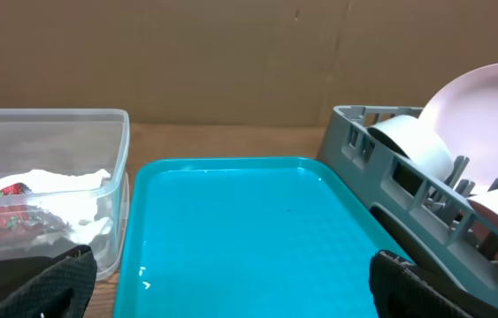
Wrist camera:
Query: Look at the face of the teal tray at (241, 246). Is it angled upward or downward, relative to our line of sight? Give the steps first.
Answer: Normal (right, down, forward): (0.13, -0.86, -0.49)
Result: Upward.
